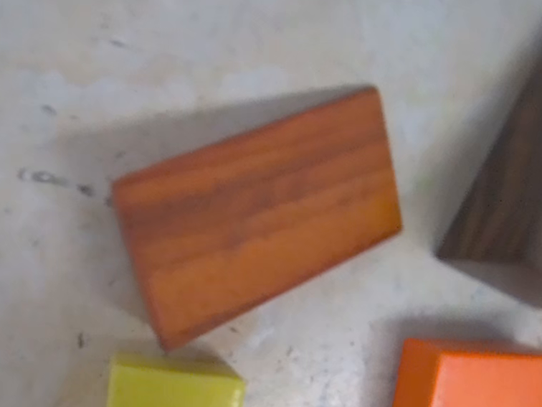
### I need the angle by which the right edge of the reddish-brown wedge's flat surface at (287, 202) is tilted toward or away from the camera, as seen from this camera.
away from the camera by 36 degrees

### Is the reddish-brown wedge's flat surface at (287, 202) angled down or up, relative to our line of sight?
up

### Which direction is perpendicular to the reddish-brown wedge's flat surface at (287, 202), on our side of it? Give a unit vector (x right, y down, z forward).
[0.56, -0.18, -0.81]

